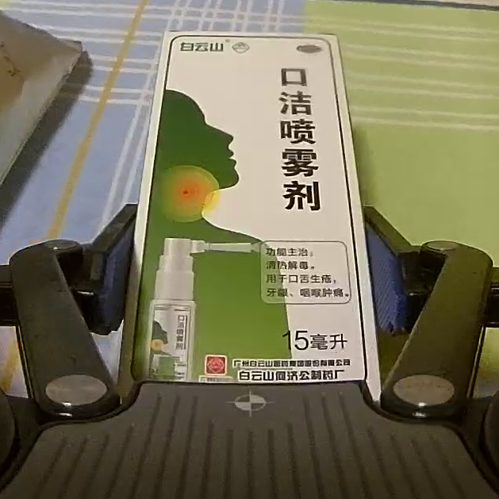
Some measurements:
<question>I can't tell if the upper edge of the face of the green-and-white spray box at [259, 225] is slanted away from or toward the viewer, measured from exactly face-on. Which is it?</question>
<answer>away</answer>
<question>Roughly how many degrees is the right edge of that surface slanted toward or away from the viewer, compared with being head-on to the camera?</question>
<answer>2 degrees away</answer>
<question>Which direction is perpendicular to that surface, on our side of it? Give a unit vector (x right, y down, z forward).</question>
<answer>[0.02, -0.47, -0.88]</answer>
